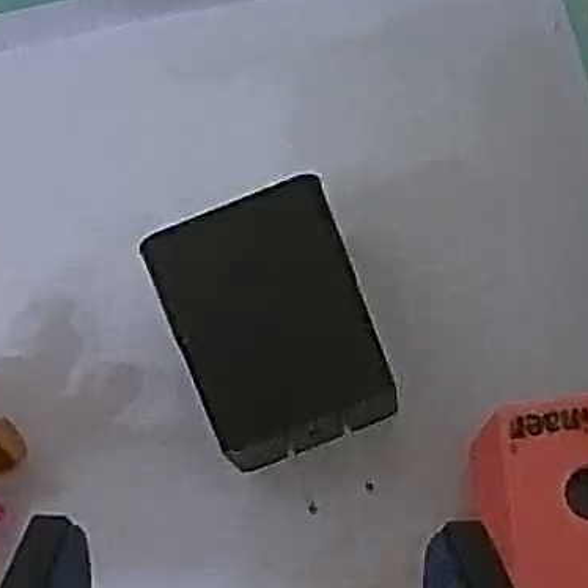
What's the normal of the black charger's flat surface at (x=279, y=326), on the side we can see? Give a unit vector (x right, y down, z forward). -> [-0.08, -0.30, -0.95]
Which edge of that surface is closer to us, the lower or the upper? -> lower
